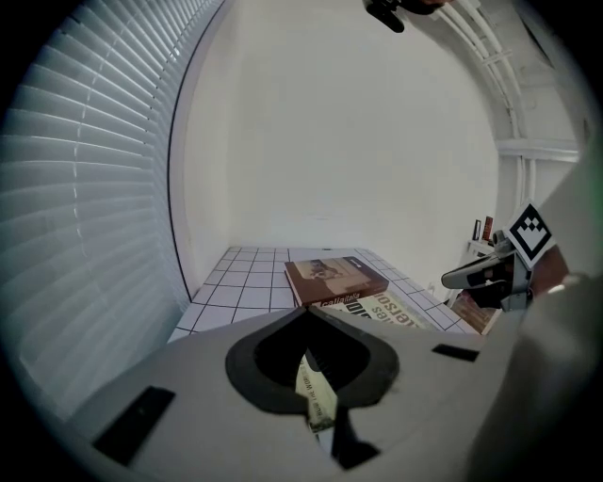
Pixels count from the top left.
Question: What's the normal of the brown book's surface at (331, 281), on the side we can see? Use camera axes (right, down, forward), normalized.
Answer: [0.08, -0.93, -0.35]

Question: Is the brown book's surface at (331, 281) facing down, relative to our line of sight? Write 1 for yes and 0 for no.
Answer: 0

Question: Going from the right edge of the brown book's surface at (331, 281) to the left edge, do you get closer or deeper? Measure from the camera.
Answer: Closer

